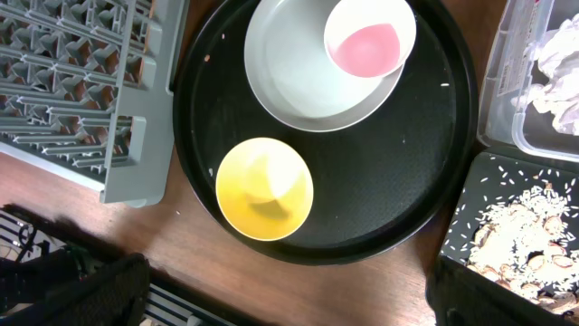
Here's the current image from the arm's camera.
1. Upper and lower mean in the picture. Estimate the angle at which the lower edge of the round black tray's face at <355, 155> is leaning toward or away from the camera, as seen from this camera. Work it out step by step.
Normal (right, down, forward): (-0.27, 0.10, -0.96)
Result: 4 degrees away from the camera
